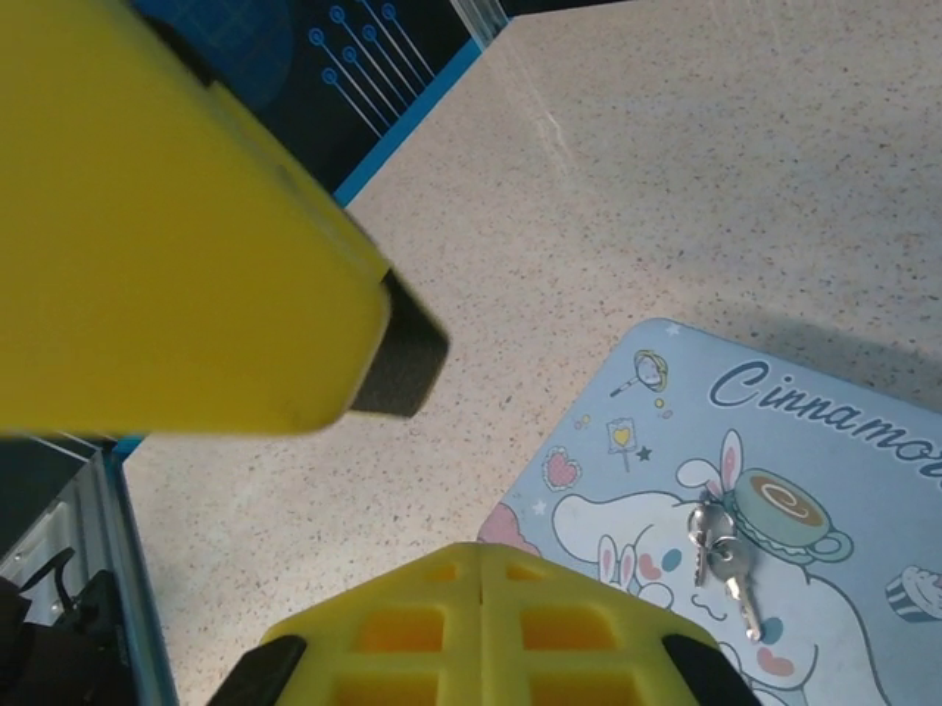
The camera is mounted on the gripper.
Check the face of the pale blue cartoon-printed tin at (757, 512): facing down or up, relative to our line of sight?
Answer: Up.
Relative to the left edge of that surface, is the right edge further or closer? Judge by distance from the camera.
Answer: Closer.
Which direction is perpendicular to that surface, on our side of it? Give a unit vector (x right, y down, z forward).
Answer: (-0.54, -0.53, -0.65)
